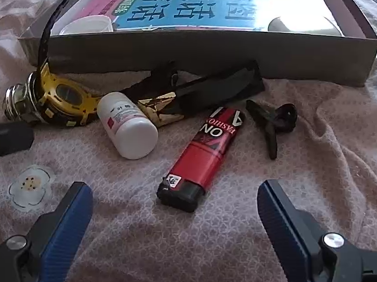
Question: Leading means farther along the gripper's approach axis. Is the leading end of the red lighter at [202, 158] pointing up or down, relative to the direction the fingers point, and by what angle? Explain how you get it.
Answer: Ends: upper [232, 106]; lower [170, 208]
Axis, lower to upper (right, down, forward): (0.44, -0.65, 0.62)
Fingers: (-0.04, -0.35, 0.93)
Result: 27° up

